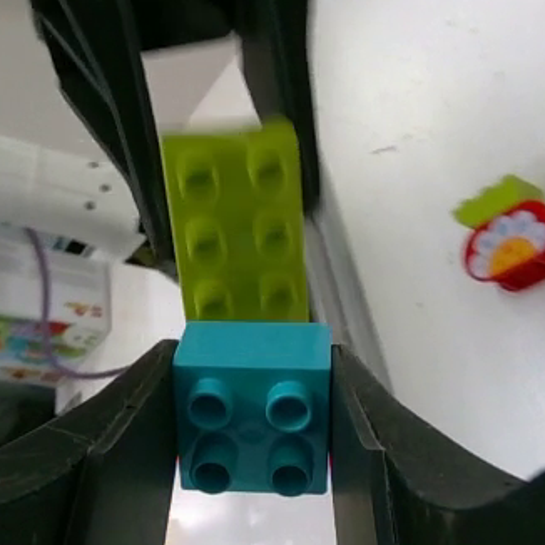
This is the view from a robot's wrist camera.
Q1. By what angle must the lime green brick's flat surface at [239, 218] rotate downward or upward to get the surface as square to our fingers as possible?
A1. Turn it 33° downward.

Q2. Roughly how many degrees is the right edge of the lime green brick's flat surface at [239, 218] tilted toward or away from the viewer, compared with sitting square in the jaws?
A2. 5° away from the viewer.

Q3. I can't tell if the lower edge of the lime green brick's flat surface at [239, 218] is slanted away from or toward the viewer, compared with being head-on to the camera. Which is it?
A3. Away from the viewer.

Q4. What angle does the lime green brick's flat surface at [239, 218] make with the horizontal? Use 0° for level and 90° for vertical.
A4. 66°.

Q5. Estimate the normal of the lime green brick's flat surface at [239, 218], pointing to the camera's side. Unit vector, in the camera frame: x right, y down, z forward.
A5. [0.07, 0.30, -0.95]

